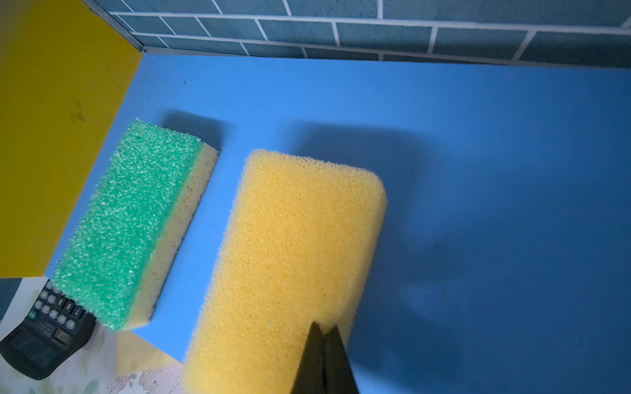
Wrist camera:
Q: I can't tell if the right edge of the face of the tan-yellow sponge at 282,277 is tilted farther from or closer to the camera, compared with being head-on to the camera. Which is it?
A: Closer.
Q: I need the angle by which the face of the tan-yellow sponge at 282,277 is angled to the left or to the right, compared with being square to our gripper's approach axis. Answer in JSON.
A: {"direction": "left", "degrees": 16}
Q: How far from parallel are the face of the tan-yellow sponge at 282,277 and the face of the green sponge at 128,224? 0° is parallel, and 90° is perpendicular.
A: 4°.
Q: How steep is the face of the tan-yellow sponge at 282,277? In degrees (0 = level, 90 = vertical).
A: 4°.
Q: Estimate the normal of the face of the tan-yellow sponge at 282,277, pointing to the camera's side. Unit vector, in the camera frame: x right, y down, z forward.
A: [-0.22, -0.28, -0.93]
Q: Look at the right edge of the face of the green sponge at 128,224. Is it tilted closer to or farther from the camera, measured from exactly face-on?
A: Closer.
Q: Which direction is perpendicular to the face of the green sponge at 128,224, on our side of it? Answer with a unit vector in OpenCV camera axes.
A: [-0.28, -0.26, -0.92]
